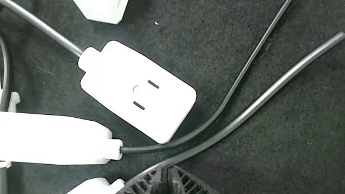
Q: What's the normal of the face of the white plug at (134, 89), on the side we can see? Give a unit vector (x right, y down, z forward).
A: [-0.17, -0.23, -0.96]
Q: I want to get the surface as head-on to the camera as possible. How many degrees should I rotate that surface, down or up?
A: Turn it down by 15°
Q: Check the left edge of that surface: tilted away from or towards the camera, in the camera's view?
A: Away from the camera
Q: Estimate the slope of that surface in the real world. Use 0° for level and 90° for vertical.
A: 4°
